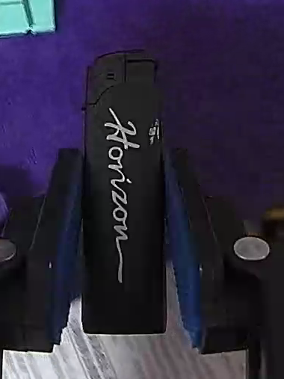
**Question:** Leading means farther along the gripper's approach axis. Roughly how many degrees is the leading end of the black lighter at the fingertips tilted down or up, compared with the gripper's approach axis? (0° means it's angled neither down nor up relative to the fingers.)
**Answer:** 47 degrees up

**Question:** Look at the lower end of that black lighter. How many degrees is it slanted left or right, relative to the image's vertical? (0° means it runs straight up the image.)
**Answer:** 1 degree right

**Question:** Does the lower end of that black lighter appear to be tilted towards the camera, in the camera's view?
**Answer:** Yes

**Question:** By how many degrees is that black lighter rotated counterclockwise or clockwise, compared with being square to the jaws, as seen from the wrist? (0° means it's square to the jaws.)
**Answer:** 1 degree counterclockwise

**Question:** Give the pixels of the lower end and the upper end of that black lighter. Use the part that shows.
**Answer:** [123, 334] and [119, 52]

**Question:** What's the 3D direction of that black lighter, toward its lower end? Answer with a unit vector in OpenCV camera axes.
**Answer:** [0.03, 0.99, -0.16]

